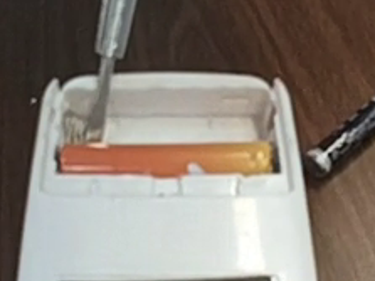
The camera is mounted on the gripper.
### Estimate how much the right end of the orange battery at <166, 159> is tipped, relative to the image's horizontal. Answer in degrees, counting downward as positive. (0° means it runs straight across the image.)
0

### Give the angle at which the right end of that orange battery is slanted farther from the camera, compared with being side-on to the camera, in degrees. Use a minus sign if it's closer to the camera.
2

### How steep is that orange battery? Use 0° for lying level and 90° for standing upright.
11°

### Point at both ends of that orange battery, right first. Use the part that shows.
<273, 158> and <59, 159>

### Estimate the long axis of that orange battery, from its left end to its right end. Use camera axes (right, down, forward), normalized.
[1.00, 0.00, 0.07]

